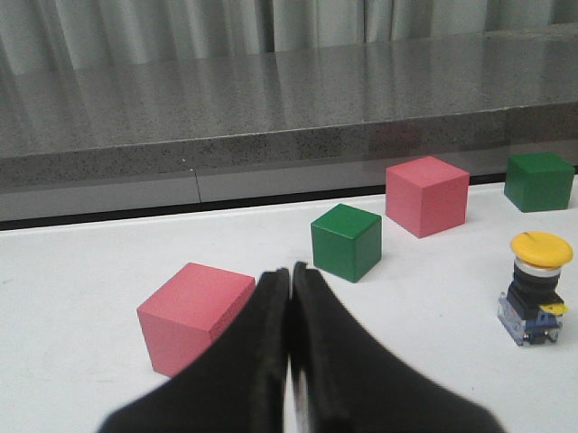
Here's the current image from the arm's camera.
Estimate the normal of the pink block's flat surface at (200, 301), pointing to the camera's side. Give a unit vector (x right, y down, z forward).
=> (-0.09, -0.86, -0.50)
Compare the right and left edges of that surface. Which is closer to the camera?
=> the right edge
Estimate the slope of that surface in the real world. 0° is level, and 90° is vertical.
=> 1°
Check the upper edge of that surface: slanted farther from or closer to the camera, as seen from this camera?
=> farther from the camera
